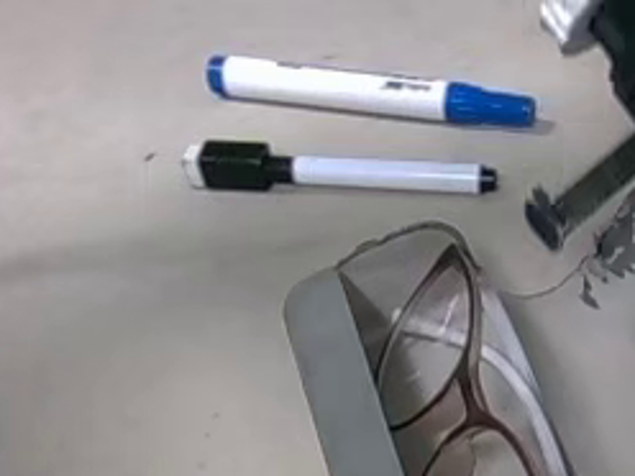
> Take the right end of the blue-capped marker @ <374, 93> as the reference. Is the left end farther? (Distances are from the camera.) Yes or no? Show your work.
Ends: left <208, 73>; right <534, 113>
Axis, right to left (right, down, forward): (-0.89, -0.12, 0.45)
Result: Yes.
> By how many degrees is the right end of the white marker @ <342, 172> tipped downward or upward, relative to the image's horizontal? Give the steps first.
Ends: right <495, 181>; left <183, 163>
Result: Down by 3°.
